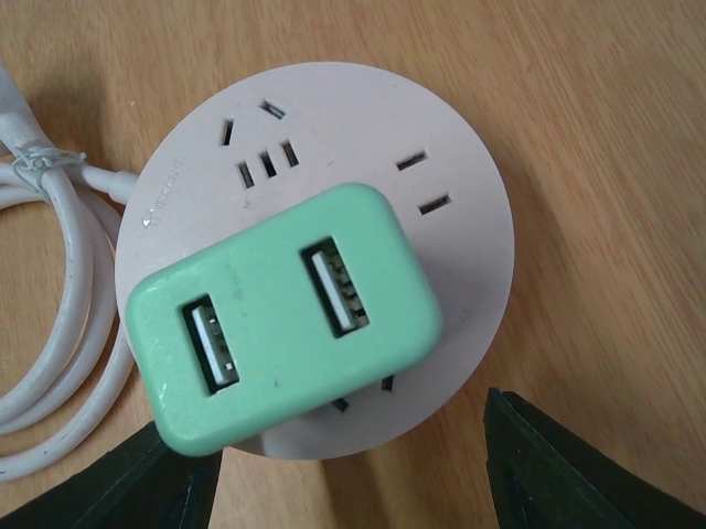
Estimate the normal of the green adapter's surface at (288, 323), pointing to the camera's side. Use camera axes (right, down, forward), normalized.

[-0.15, -0.18, -0.97]

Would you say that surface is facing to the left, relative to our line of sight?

yes

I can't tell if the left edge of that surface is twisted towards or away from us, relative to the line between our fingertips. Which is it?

away

